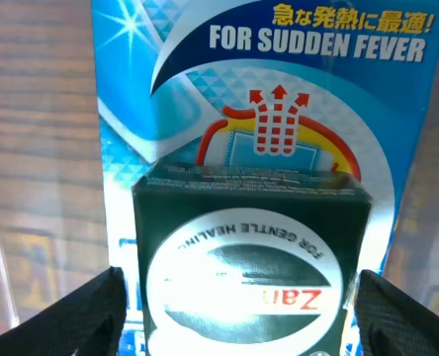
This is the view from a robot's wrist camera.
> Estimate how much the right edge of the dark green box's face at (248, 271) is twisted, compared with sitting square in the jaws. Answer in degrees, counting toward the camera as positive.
-1
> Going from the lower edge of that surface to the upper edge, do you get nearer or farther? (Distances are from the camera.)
nearer
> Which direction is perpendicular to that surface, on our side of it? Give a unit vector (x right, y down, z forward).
x=-0.05, y=0.32, z=-0.95
